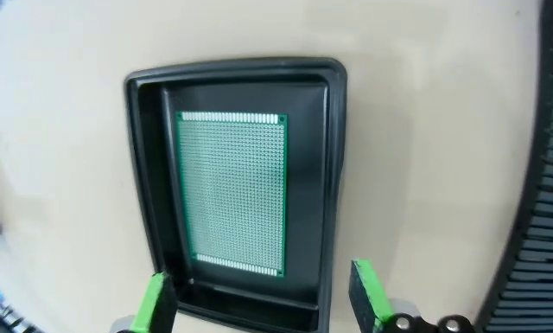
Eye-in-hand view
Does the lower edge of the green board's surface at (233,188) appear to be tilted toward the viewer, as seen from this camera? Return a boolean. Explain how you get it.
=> Normal (right, down, forward): [-0.29, 0.28, -0.92]
Result: false
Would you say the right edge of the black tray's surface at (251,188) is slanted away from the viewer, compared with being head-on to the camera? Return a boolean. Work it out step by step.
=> Normal (right, down, forward): [-0.29, 0.28, -0.92]
Result: false
